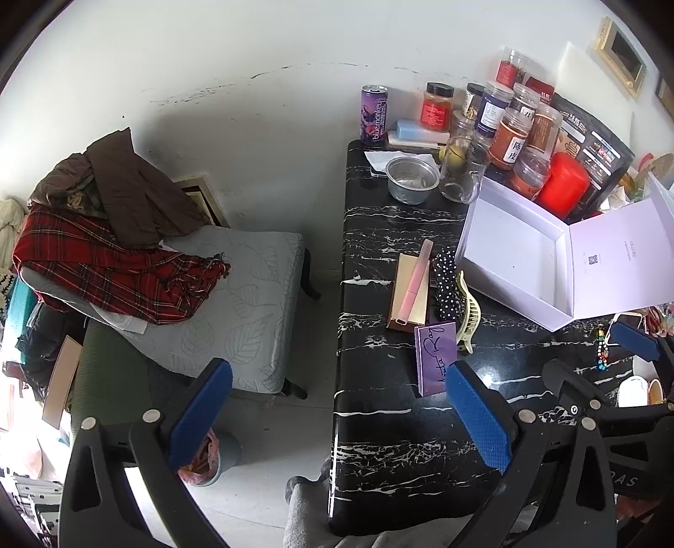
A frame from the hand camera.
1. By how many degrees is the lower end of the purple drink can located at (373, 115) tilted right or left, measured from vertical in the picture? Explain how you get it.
Ends: lower (371, 145); upper (375, 85)
Result: left by 4°
